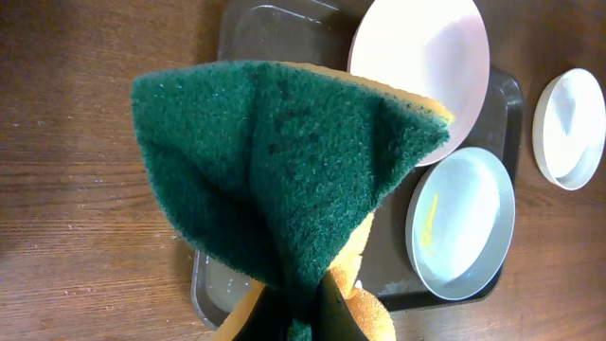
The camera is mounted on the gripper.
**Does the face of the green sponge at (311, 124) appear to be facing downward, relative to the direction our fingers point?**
No.

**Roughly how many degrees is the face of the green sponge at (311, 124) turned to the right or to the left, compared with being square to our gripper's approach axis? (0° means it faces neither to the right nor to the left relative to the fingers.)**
Left by 4°.

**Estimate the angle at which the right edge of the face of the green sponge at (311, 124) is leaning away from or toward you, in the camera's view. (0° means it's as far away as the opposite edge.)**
Toward by 2°.

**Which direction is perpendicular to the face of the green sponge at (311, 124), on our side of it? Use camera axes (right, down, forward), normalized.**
(-0.07, 0.01, -1.00)

